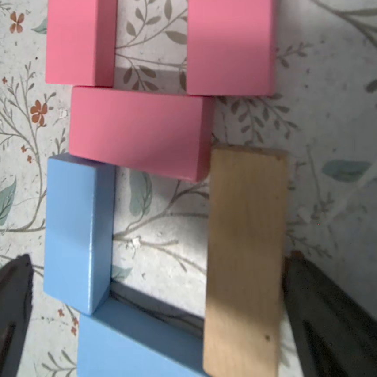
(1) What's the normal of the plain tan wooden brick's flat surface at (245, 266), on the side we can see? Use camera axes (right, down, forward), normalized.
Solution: (-0.37, 0.25, -0.90)
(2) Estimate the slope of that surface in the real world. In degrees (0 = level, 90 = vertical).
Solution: 0°
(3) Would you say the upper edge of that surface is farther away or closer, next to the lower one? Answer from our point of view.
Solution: closer
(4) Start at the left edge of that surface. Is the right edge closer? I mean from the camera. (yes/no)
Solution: yes
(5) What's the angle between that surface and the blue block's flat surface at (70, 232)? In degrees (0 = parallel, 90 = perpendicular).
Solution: 1°
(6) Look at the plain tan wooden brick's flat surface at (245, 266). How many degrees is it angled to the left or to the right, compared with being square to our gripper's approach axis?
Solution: 28° left
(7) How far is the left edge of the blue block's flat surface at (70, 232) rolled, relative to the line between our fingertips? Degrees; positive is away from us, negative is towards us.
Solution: 25
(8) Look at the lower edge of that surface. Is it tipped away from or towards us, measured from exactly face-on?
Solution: away
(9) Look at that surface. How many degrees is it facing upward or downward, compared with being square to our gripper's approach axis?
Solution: 25° up
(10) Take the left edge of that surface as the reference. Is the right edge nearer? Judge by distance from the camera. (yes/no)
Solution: yes
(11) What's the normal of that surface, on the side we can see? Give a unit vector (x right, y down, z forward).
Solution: (-0.36, 0.25, -0.90)
